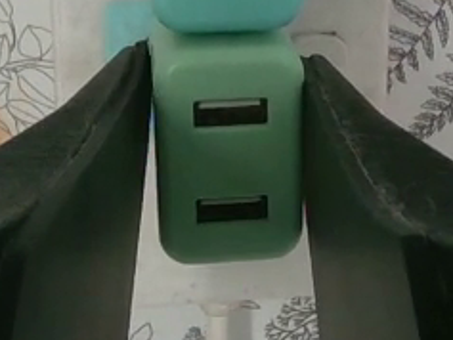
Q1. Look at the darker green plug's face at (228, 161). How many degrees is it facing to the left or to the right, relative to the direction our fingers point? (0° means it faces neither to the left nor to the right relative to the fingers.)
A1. To the right by 9°.

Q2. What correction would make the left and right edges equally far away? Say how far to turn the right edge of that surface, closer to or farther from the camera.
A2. Turn it closer to the camera by 7°.

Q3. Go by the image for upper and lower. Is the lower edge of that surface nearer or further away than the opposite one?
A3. Further away.

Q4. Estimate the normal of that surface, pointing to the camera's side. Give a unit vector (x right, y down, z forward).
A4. (0.10, 0.41, -0.91)

